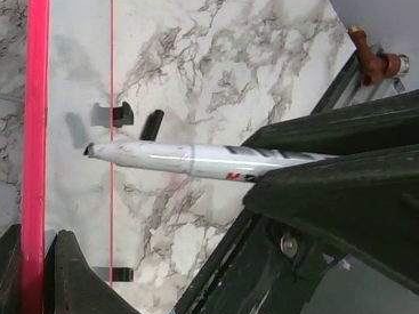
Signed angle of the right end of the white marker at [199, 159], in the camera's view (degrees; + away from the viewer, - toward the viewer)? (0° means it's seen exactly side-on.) 8
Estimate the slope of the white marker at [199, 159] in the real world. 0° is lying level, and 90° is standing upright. 37 degrees.
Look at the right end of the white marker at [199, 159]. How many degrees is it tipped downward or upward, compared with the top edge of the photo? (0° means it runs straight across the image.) 3 degrees down.
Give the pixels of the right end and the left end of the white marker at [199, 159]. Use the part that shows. [330, 167] and [84, 153]
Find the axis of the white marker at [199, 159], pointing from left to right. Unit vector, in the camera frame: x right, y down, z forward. [0.99, 0.07, 0.15]
